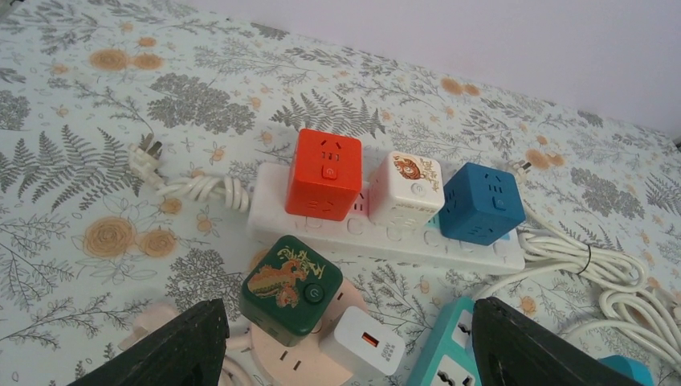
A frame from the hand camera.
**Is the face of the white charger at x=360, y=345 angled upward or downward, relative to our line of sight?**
Up

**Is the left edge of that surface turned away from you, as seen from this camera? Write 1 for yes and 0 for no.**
0

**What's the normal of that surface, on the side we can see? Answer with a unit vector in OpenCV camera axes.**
[0.26, -0.51, -0.82]

